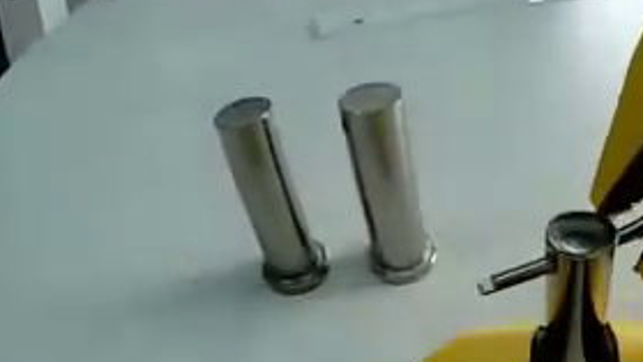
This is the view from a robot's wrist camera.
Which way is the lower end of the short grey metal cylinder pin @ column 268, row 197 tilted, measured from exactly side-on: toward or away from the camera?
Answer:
away
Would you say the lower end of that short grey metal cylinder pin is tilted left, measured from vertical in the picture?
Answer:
no
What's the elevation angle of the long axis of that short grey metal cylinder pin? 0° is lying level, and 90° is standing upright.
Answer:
88°
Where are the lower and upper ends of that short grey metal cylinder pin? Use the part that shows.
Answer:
column 309, row 290 and column 236, row 101
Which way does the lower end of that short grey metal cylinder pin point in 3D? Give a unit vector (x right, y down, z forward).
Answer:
(0.25, 0.80, 0.54)
